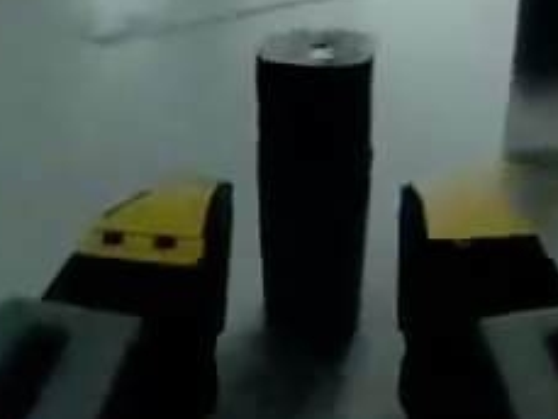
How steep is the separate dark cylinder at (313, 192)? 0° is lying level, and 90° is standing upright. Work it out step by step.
Ends: lower (310, 351); upper (314, 30)
Axis, upper to lower (right, down, forward): x=0.02, y=0.79, z=0.61
Up: x=-0.02, y=-0.79, z=-0.61
Result: 90 degrees

